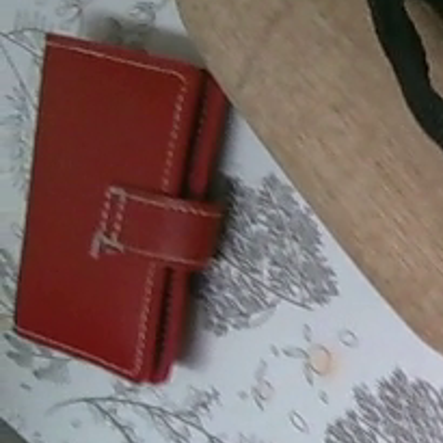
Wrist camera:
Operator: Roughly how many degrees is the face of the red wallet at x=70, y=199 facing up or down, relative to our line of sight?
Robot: Up by 3 degrees.
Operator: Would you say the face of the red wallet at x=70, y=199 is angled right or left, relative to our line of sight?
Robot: Left.
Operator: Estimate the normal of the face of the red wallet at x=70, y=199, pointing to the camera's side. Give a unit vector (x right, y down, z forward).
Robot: (-0.75, -0.02, -0.66)
